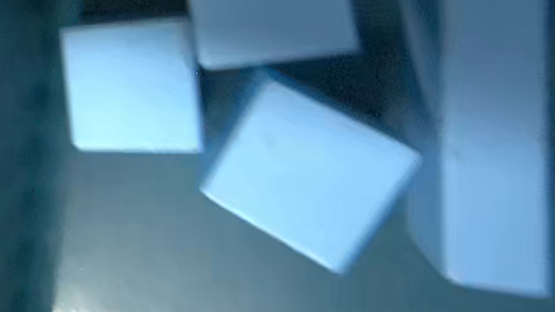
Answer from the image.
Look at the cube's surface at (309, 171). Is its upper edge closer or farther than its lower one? Closer.
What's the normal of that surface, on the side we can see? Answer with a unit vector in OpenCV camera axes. (0.07, 0.25, -0.97)
